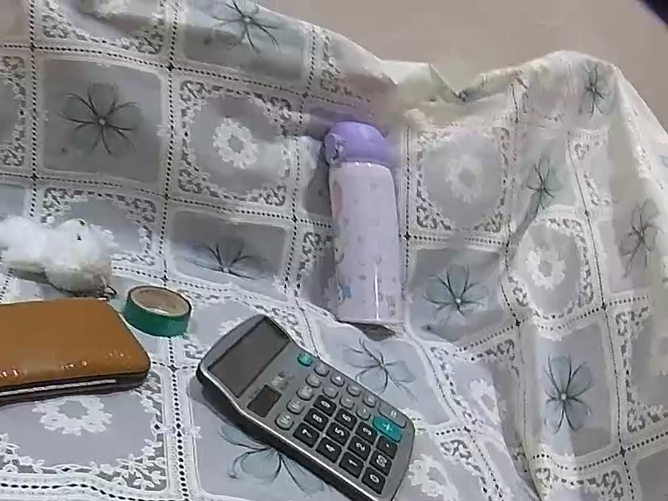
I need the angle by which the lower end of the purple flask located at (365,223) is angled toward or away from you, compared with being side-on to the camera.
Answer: 7 degrees toward me
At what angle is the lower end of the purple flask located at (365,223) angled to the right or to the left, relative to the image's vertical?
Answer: 3 degrees to the right
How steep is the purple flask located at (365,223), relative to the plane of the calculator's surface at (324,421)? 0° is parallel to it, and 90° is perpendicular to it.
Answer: 57 degrees
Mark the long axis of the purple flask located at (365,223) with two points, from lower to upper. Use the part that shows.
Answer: (368,326) and (356,121)
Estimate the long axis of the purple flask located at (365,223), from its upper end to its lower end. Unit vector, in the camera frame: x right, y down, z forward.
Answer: x=-0.01, y=1.00, z=-0.07
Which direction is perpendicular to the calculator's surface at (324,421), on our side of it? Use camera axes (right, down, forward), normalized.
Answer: x=0.41, y=-0.86, z=-0.30
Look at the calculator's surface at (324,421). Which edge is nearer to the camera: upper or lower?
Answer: the lower edge
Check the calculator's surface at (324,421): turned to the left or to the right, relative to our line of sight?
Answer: to the right
